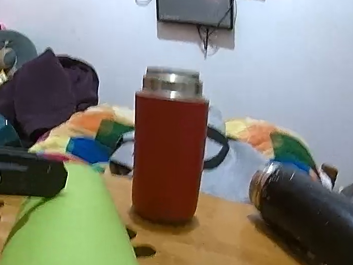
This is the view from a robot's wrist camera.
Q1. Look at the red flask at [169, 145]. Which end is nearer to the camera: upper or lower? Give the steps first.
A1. Ends: upper [171, 68]; lower [163, 223]
Axis, lower to upper (right, down, forward): [0.08, -0.98, -0.16]
Result: upper

